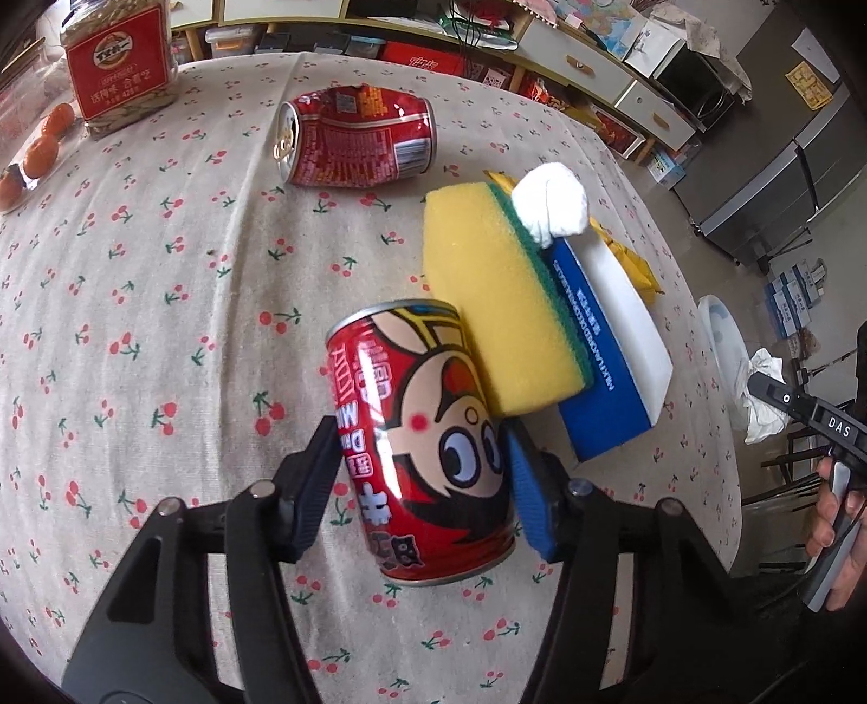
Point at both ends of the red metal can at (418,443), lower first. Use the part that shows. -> (452,581) and (387,302)
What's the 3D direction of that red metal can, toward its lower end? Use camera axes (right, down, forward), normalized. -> x=0.23, y=0.95, z=-0.22
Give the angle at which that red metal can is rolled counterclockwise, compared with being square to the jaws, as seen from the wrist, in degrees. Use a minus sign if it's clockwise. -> 15
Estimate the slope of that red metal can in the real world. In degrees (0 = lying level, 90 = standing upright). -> 3 deg.
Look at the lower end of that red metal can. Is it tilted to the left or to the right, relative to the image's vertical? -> To the right.
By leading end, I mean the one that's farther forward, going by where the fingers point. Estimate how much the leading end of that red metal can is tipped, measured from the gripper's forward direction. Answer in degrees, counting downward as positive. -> -59
